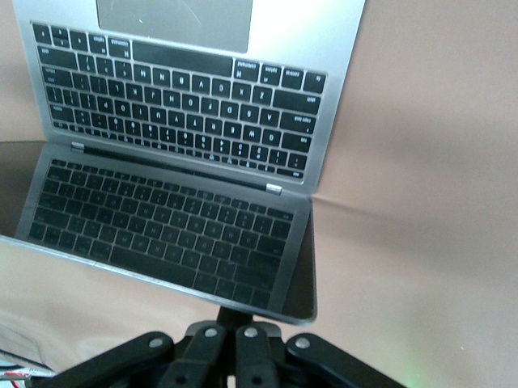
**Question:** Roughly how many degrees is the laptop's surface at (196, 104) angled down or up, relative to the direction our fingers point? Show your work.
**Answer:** Normal (right, down, forward): x=-0.19, y=0.48, z=-0.86
Fingers: x=0.00, y=-0.11, z=0.99
Result: 22 degrees down

